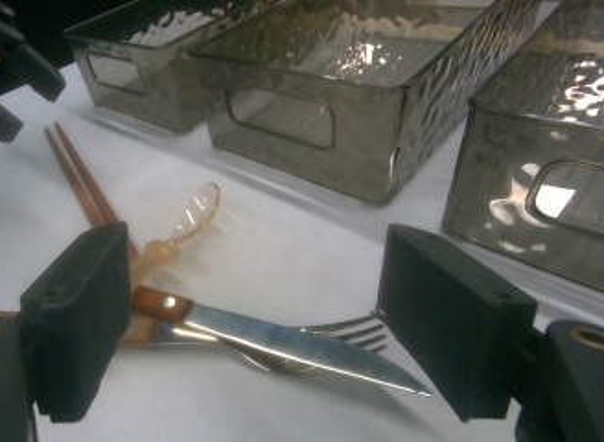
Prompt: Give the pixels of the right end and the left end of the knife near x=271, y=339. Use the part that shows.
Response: x=431, y=385 and x=131, y=298

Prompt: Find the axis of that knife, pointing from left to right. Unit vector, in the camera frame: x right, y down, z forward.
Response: [0.97, 0.18, -0.15]

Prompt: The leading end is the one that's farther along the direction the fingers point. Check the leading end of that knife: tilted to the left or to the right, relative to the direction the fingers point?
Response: Left.

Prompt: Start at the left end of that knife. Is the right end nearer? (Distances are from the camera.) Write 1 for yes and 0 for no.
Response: 1

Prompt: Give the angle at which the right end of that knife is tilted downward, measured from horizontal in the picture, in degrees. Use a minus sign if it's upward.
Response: 16

